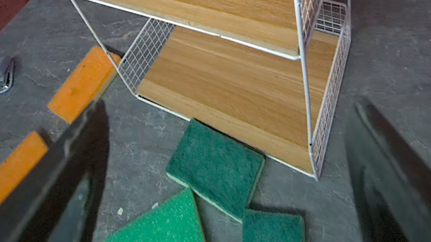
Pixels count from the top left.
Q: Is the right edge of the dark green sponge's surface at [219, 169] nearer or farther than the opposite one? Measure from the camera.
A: nearer
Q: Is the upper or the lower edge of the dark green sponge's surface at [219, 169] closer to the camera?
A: the lower edge
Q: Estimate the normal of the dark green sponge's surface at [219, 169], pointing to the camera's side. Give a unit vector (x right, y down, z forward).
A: x=-0.24, y=-0.40, z=-0.88
